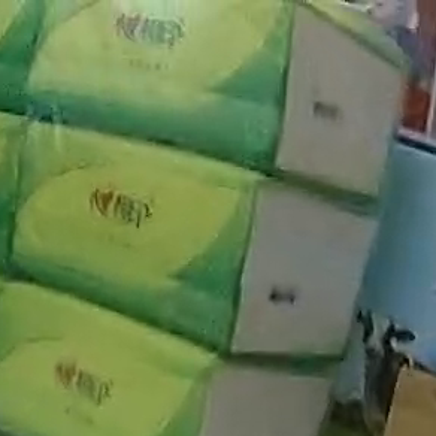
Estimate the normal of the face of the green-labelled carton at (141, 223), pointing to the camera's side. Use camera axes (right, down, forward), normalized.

[-0.60, -0.08, -0.80]

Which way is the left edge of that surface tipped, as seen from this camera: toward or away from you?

away

